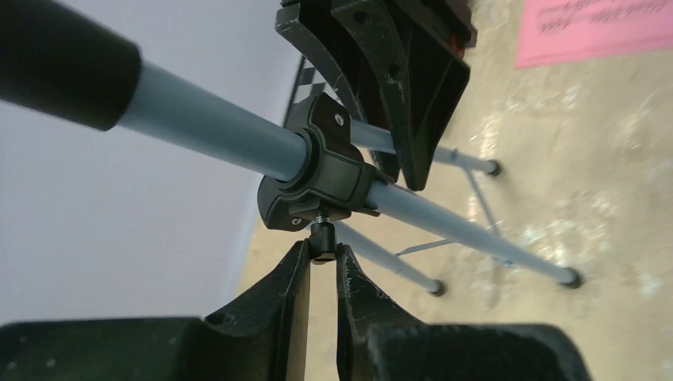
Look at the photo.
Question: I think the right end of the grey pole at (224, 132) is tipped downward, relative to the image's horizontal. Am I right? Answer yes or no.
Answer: yes

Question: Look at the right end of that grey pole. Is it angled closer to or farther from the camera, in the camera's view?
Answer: farther

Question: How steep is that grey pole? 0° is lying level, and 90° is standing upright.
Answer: 85 degrees

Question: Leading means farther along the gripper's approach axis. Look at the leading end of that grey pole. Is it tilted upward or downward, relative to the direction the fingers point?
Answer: down

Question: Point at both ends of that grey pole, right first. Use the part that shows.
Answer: (303, 164) and (130, 94)

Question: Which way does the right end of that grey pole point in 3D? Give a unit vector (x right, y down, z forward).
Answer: x=0.56, y=0.20, z=0.80

